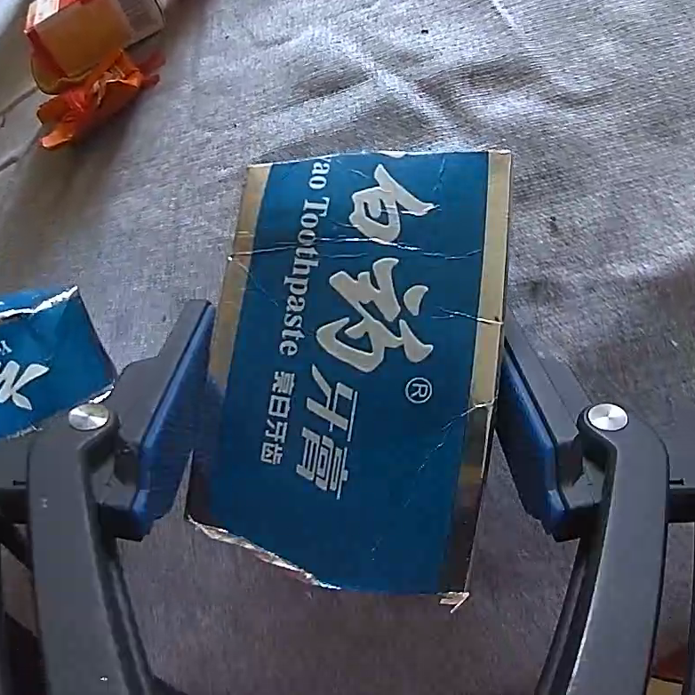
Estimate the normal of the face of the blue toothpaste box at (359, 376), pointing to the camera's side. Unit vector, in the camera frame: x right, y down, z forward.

(-0.18, -0.10, -0.98)

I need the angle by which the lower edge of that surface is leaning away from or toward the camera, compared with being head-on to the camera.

toward the camera by 3°

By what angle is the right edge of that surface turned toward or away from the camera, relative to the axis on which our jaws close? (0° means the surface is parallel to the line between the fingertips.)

toward the camera by 12°

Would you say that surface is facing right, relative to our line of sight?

no

